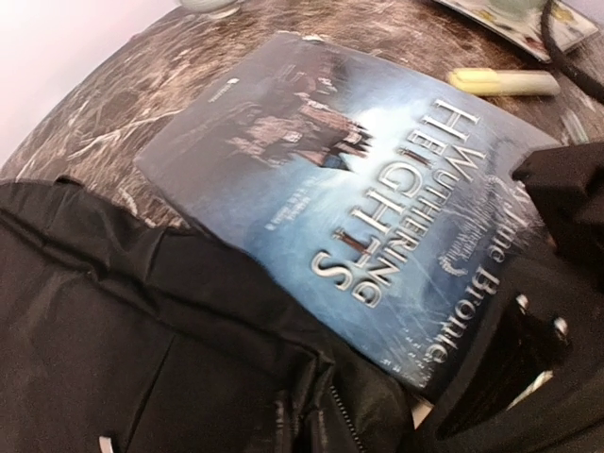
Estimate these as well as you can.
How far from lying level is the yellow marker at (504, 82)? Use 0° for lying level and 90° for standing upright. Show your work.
Ends: right (560, 85); left (448, 82)
Axis, left to right (right, down, forward): [0.99, -0.13, -0.06]
Up: [-0.16, -0.45, -0.88]
Result: 3°

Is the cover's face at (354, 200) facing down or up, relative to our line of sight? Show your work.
Normal (right, down, forward): [-0.19, -0.43, -0.88]
Result: Up

